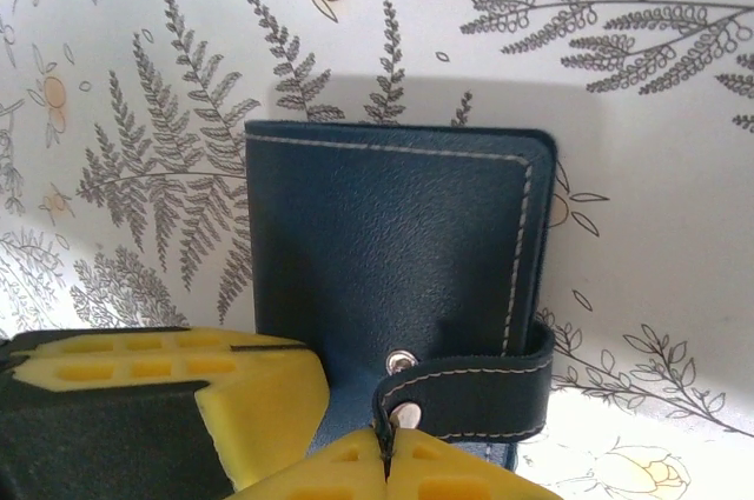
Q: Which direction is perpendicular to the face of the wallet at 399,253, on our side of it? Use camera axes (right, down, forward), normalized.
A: x=-0.50, y=0.22, z=-0.84
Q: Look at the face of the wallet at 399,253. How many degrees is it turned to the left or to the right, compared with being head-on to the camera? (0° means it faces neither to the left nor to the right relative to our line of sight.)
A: 28° to the left.
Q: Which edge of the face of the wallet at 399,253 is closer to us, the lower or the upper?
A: The upper edge.
